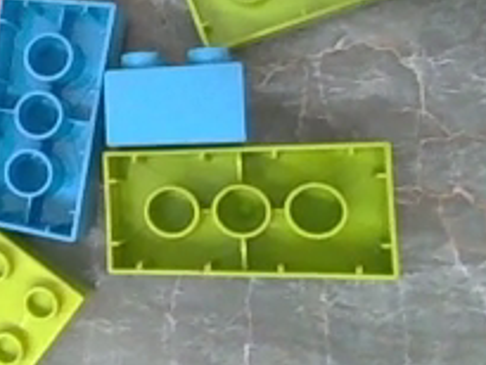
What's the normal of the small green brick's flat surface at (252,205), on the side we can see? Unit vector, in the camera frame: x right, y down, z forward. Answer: (-0.07, 0.00, -1.00)
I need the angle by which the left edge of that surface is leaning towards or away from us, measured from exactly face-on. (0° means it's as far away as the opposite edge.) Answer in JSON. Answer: {"direction": "away", "degrees": 4}
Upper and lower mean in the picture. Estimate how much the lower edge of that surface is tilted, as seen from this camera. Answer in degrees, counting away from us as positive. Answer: 1
